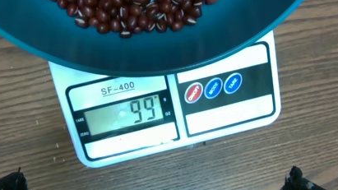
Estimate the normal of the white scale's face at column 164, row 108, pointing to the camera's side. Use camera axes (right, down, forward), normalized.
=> x=0.14, y=0.22, z=-0.97
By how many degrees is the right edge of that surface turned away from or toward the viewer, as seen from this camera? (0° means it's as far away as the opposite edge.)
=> Away by 7 degrees.
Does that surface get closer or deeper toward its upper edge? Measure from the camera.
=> Closer.
